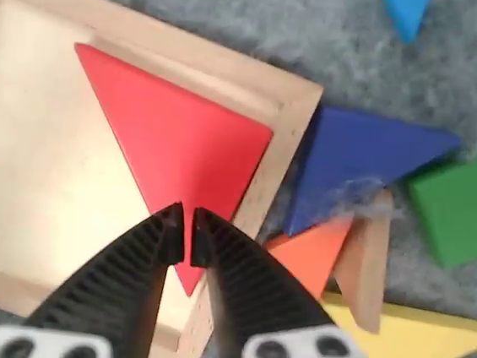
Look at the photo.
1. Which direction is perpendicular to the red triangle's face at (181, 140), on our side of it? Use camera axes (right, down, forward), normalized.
[-0.01, 0.27, -0.96]
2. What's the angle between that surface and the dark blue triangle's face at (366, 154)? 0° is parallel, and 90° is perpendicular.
1°
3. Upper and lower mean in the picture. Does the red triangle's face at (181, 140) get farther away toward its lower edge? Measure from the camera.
yes
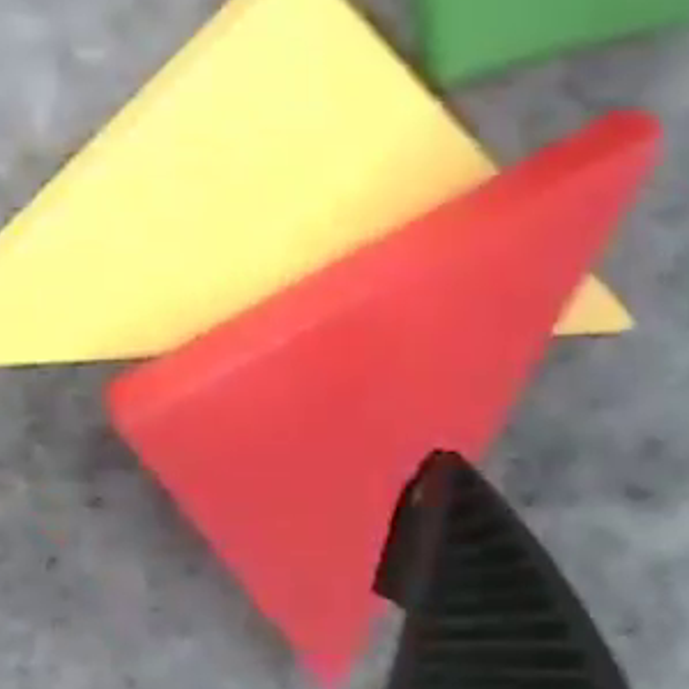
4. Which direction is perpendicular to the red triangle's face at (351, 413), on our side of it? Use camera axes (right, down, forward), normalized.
[0.39, 0.53, -0.75]
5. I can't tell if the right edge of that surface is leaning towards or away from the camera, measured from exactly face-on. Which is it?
away
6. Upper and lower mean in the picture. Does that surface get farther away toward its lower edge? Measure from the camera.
yes
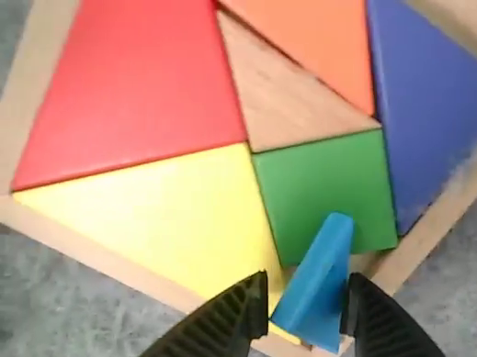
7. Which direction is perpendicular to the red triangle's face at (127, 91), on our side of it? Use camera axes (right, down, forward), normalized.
[-0.18, 0.23, -0.96]
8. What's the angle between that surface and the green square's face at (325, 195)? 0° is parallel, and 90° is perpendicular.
1°
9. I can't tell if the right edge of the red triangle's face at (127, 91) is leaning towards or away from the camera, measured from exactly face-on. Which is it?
towards
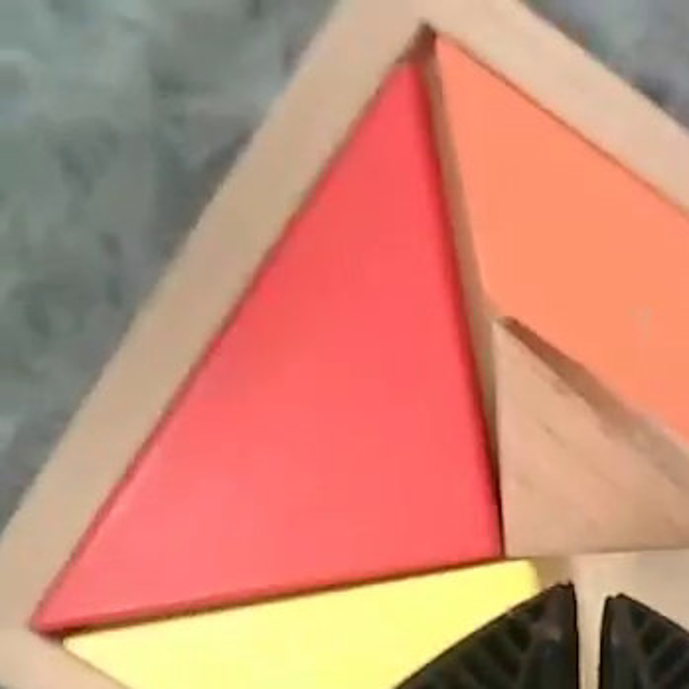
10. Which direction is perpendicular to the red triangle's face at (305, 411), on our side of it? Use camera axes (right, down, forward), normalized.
[-0.28, -0.04, -0.96]
